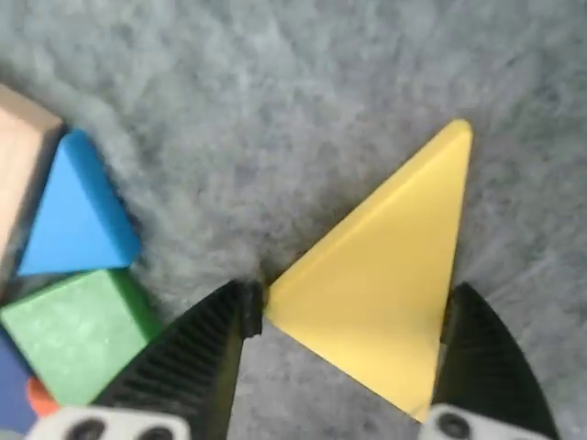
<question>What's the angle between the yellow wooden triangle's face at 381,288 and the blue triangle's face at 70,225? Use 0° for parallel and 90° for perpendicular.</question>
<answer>4°.</answer>
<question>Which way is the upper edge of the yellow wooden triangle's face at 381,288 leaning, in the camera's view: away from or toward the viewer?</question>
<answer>Toward the viewer.</answer>
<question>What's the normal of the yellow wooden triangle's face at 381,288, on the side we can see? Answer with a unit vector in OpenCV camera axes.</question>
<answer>x=-0.02, y=0.46, z=-0.89</answer>
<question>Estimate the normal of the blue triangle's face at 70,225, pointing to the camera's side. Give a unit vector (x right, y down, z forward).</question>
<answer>x=-0.10, y=0.45, z=-0.89</answer>
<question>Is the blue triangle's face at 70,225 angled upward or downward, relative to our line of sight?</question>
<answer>Downward.</answer>
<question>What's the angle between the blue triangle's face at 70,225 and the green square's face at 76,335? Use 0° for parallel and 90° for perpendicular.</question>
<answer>5°.</answer>
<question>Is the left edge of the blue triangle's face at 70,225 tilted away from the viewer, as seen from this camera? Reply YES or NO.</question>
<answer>YES</answer>
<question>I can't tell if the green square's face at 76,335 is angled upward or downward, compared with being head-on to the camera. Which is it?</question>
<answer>Downward.</answer>
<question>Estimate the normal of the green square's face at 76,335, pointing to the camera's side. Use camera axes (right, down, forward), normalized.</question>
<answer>x=-0.03, y=0.41, z=-0.91</answer>
